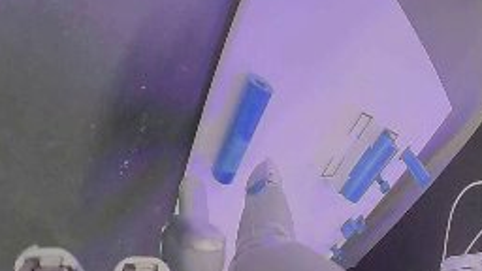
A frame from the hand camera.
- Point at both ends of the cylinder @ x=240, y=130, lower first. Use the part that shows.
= x=219, y=181 and x=262, y=79
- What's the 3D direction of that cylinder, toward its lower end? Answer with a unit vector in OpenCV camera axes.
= x=-0.42, y=0.79, z=0.44
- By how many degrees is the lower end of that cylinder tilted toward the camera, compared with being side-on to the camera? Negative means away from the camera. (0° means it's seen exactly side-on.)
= -26
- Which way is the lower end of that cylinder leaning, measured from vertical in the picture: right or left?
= left
